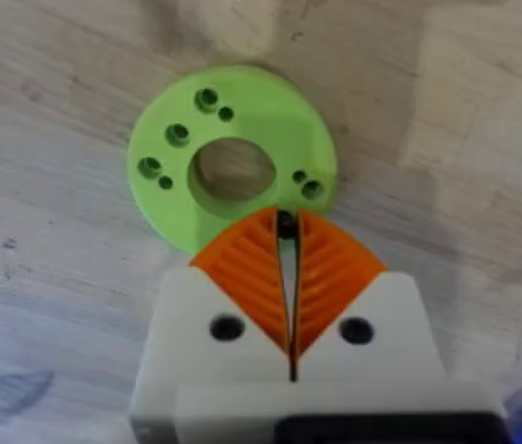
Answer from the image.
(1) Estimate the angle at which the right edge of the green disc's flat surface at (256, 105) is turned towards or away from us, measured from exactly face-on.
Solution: 1 degree towards.
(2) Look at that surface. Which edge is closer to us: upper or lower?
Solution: Upper.
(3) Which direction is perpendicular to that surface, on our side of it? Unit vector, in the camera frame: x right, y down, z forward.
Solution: (0.00, 0.49, -0.87)
